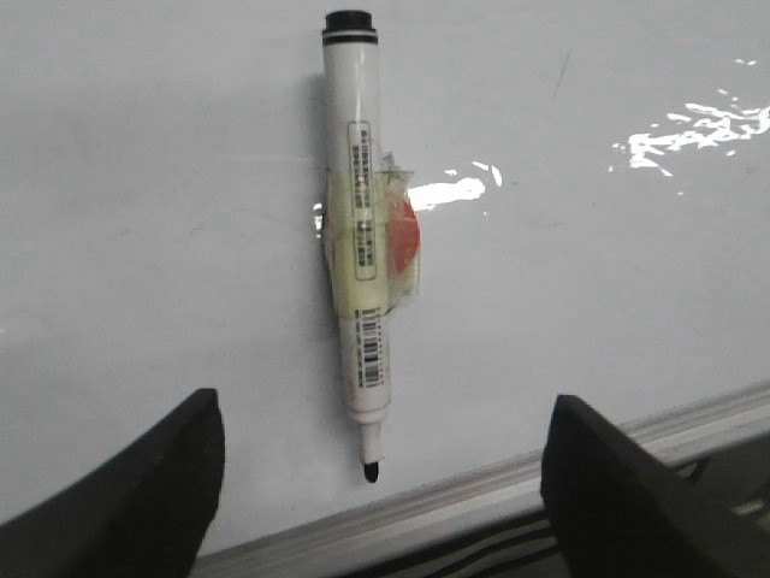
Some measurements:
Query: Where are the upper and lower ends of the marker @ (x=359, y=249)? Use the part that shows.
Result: (x=347, y=11) and (x=371, y=482)
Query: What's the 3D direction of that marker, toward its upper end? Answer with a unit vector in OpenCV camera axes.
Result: x=-0.04, y=-0.97, z=-0.25
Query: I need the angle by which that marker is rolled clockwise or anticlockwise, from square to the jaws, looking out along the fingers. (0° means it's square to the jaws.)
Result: anticlockwise by 5 degrees
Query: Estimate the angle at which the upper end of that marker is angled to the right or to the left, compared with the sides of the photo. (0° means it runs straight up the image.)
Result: left by 3 degrees
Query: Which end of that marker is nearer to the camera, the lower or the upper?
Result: upper
